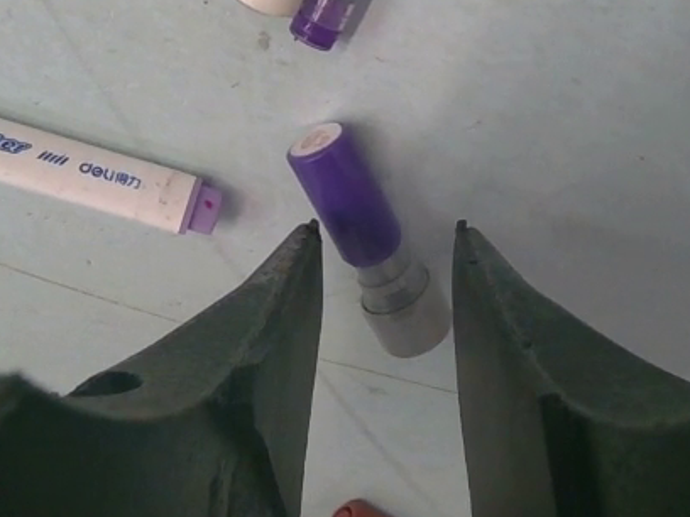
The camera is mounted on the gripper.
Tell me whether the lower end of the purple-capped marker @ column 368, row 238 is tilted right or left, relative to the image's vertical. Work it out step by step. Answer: Ends: lower column 430, row 349; upper column 308, row 131
Result: right
